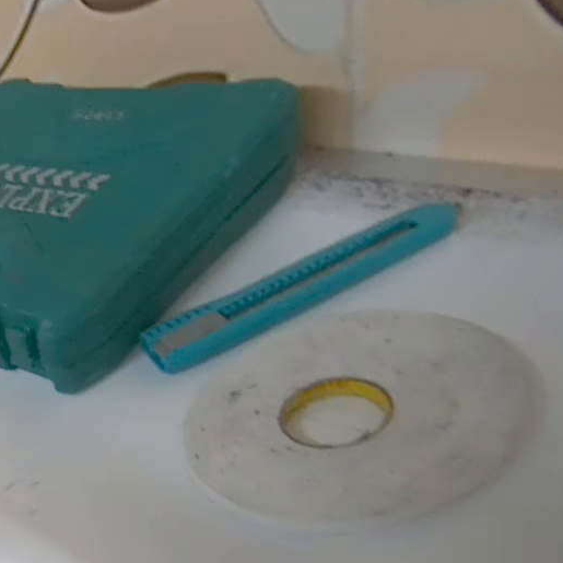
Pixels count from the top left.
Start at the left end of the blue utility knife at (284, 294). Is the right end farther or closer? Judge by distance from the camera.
Farther.

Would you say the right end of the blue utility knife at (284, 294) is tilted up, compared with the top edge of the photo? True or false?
True.

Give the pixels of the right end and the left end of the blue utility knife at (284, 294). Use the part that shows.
(457, 209) and (147, 362)

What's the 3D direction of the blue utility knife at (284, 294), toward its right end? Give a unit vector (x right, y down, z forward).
(0.83, -0.37, 0.41)

